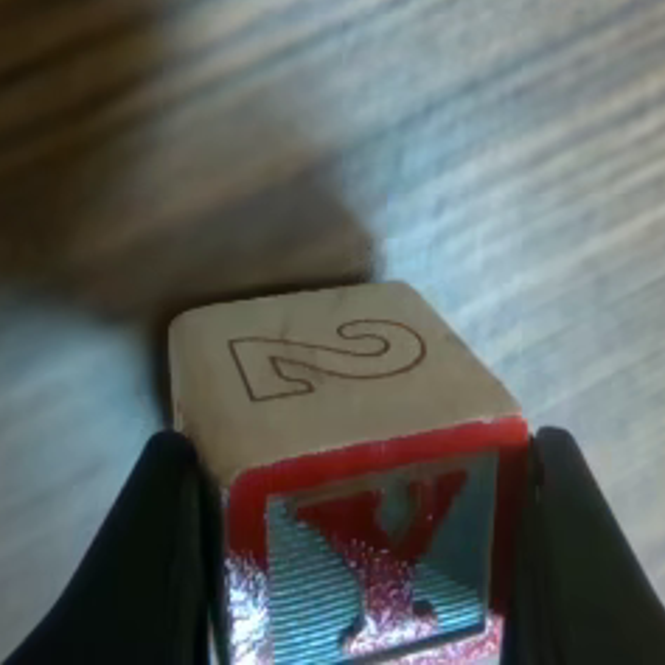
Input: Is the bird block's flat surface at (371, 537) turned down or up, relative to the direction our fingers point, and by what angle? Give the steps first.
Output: Normal (right, down, forward): [0.26, 0.42, -0.87]
Fingers: [0.02, -0.60, 0.80]
Result: 11° up
